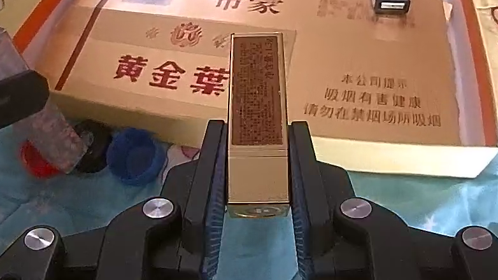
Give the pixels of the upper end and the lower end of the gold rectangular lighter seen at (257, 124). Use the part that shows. (258, 32) and (256, 216)
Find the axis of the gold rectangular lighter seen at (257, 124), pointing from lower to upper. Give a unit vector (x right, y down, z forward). (0.02, -0.91, 0.40)
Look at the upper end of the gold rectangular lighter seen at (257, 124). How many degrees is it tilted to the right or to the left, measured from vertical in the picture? Right by 1°
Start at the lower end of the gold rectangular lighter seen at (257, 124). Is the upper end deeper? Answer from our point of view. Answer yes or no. Yes
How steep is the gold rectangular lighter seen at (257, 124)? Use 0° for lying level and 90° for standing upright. 5°
